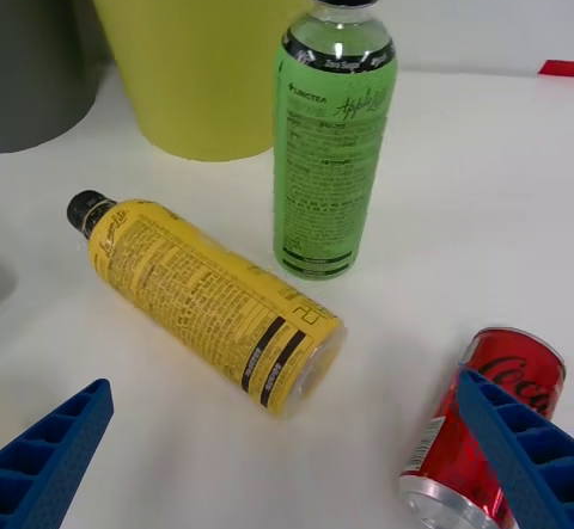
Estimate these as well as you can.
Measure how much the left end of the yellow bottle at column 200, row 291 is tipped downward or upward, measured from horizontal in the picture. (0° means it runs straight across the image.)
37 deg up
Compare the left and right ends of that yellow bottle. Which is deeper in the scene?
left
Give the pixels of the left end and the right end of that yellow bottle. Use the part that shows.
column 74, row 197 and column 320, row 380
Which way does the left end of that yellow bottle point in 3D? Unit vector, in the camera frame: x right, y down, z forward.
[-0.78, -0.51, 0.36]
